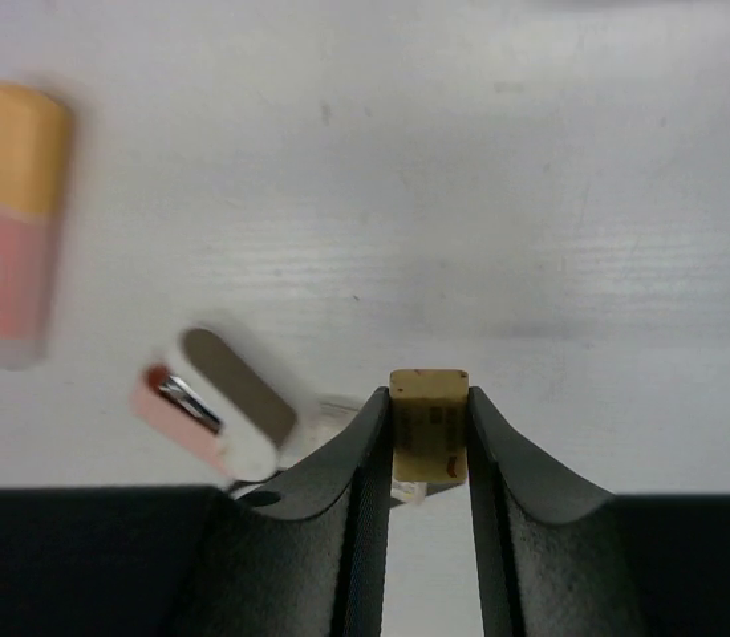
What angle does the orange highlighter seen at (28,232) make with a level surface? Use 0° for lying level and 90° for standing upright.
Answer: 5 deg
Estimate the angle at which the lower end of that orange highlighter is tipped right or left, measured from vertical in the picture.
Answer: 5 deg left
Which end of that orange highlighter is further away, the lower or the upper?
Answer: Lower
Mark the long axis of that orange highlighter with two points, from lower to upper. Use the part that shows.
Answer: (15,367) and (41,92)
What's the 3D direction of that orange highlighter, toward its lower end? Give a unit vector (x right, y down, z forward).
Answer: (-0.37, 0.79, 0.49)
